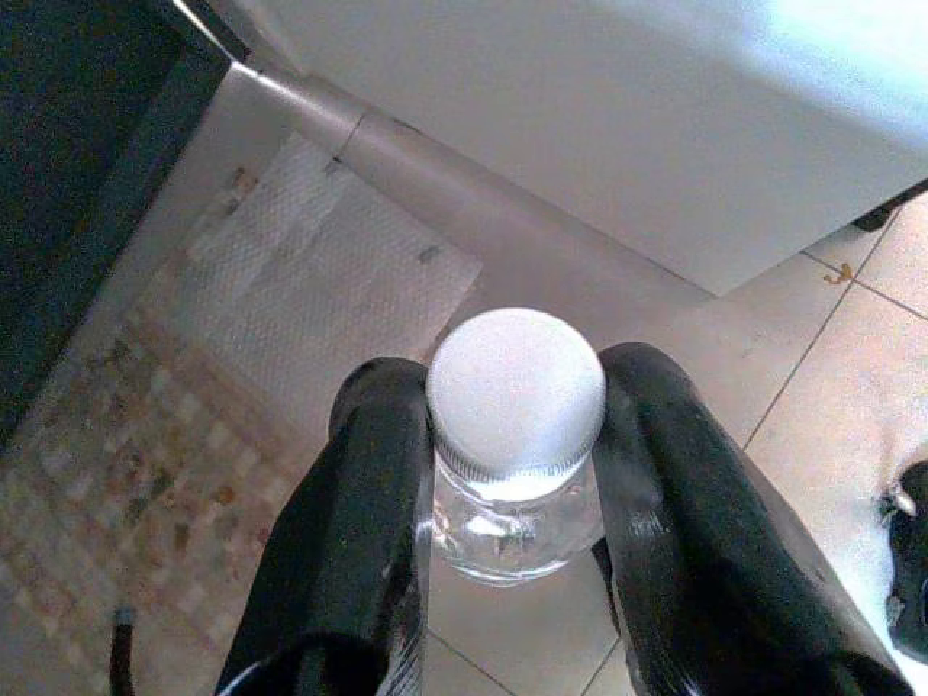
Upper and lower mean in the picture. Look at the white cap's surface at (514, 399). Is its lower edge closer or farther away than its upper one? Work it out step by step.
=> Normal (right, down, forward): [-0.03, -0.39, -0.92]
Result: closer
